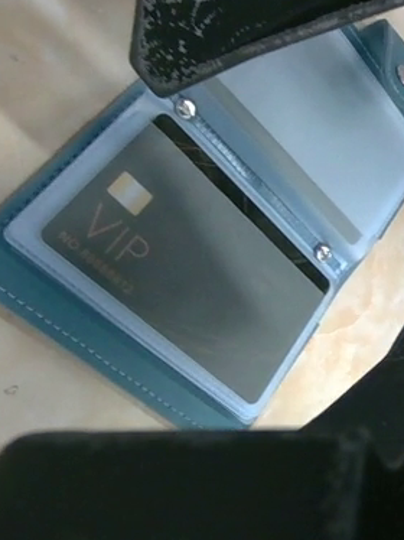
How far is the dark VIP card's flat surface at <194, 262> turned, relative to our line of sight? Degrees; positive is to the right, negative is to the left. 25
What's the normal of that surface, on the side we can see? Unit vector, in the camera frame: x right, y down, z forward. (0.43, -0.03, -0.90)
